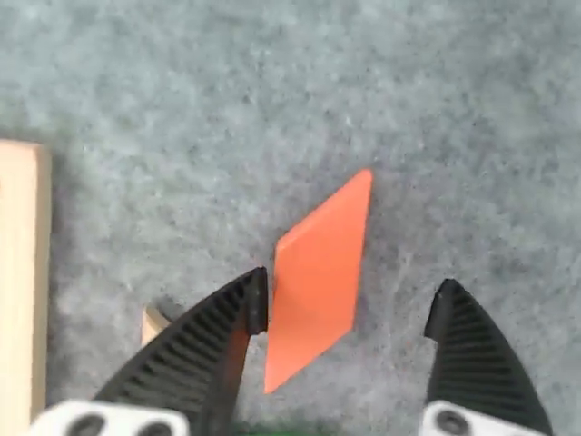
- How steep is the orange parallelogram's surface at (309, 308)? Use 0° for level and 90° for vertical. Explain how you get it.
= Normal (right, down, forward): (0.10, 0.27, -0.96)
Up: (0.10, 0.20, -0.97)
Result: 4 degrees.
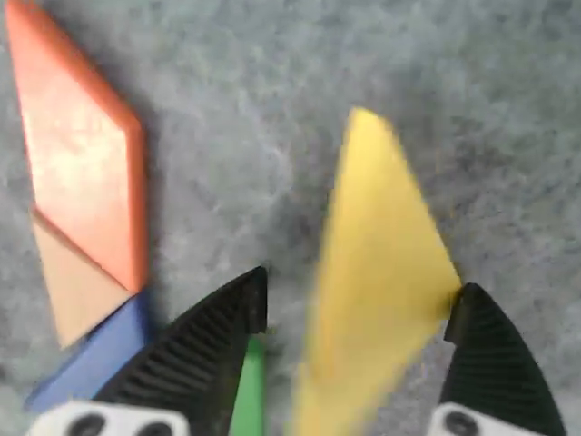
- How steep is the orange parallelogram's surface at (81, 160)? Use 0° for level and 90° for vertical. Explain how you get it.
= Normal (right, down, forward): (-0.12, 0.45, -0.88)
Up: (-0.04, 0.45, -0.89)
Result: 5 degrees.
